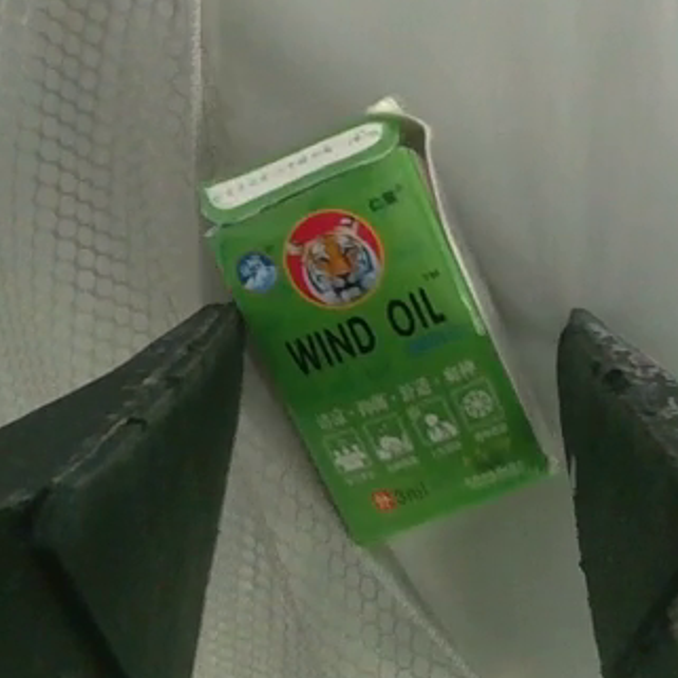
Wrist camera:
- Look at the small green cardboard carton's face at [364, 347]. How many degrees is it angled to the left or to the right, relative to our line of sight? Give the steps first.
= Normal (right, down, forward): (-0.15, 0.40, -0.90)
Result: to the left by 8°
